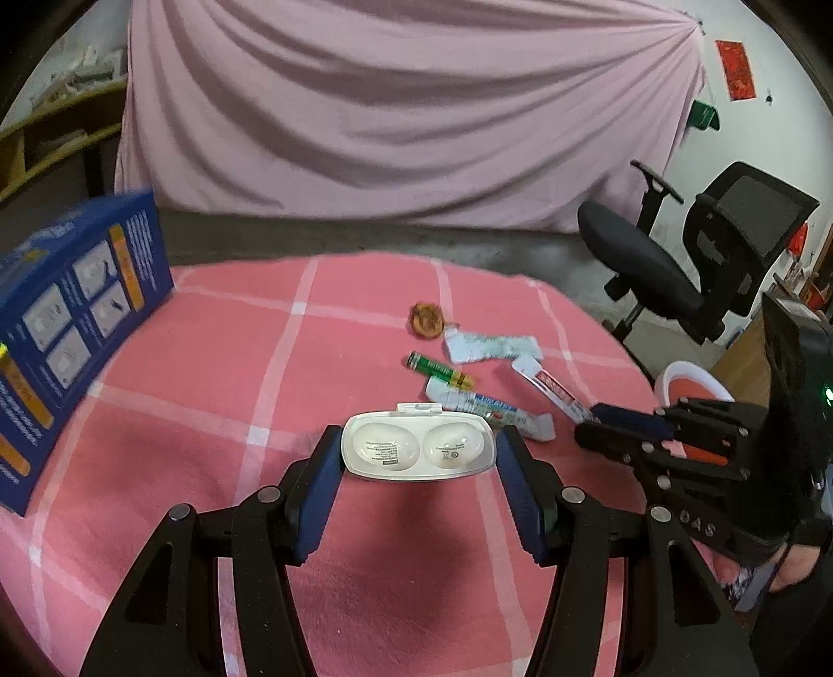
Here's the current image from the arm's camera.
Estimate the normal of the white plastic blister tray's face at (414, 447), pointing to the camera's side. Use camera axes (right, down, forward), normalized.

x=0.10, y=-0.28, z=-0.95

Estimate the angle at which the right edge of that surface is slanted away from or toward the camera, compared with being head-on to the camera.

5 deg away from the camera

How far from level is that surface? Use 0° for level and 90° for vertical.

34 deg

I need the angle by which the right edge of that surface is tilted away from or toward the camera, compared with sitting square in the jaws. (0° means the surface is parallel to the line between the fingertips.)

5 deg away from the camera

